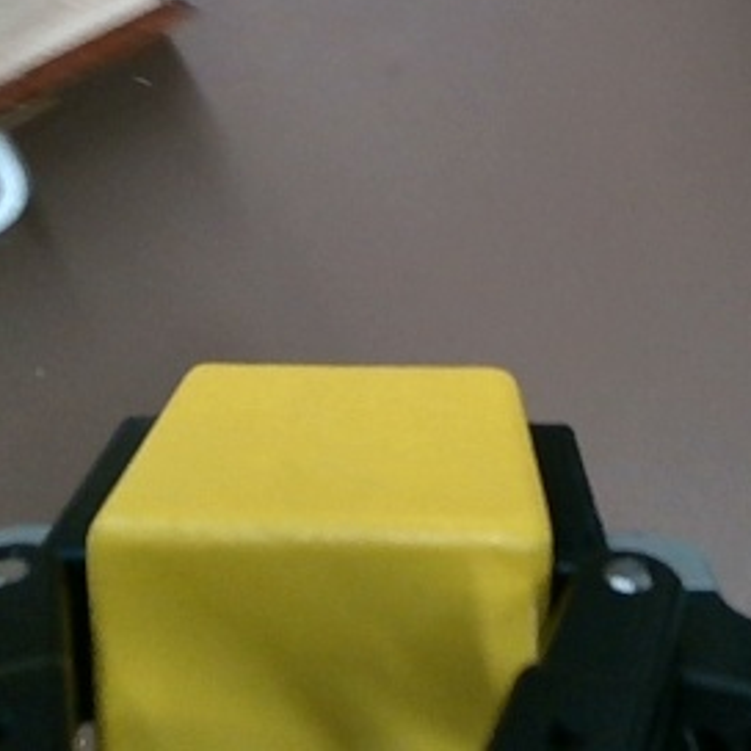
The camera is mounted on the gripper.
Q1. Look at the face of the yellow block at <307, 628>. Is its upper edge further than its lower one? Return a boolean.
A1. false

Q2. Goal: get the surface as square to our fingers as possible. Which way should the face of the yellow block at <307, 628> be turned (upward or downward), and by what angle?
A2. turn it 2 degrees downward

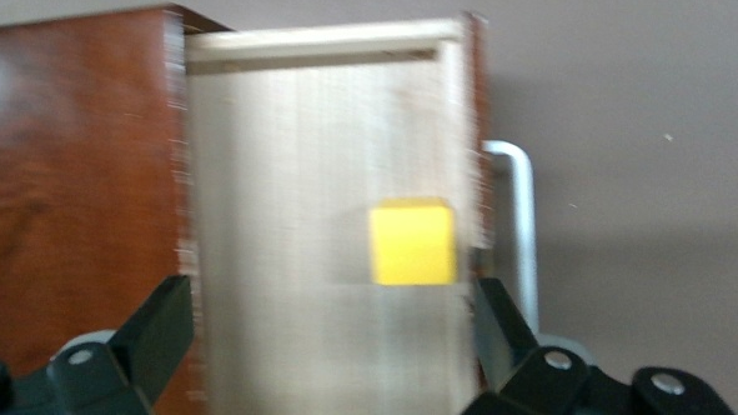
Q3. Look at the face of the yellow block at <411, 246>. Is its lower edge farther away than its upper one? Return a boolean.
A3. true

